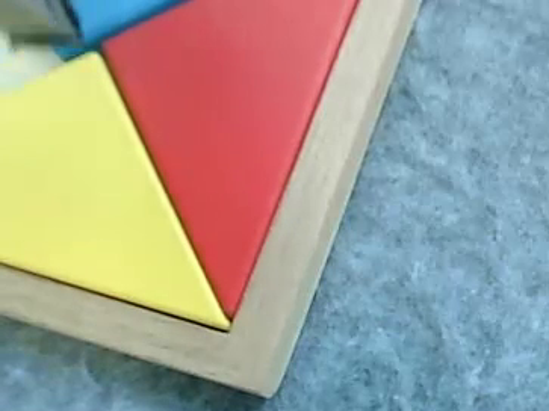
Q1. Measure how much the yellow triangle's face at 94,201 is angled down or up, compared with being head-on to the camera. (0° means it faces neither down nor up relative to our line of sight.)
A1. 24 degrees up.

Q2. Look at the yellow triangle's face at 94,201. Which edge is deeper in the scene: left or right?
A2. The left edge.

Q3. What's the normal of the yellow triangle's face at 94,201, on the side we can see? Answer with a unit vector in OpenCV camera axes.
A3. [-0.30, -0.37, -0.88]

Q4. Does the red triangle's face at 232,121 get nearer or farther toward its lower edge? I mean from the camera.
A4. Nearer.

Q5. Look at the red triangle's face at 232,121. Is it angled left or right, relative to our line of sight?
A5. Left.

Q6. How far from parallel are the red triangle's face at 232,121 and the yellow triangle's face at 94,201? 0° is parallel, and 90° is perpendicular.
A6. 1 degree.

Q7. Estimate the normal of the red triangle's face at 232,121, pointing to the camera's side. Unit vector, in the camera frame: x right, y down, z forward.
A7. [-0.28, -0.38, -0.88]

